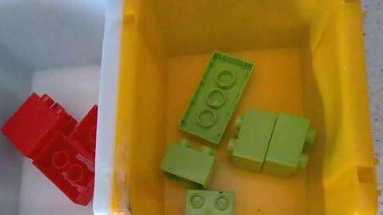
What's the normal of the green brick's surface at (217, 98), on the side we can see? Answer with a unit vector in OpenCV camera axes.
x=-0.10, y=-0.43, z=-0.90
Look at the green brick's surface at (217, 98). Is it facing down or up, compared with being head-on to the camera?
Up
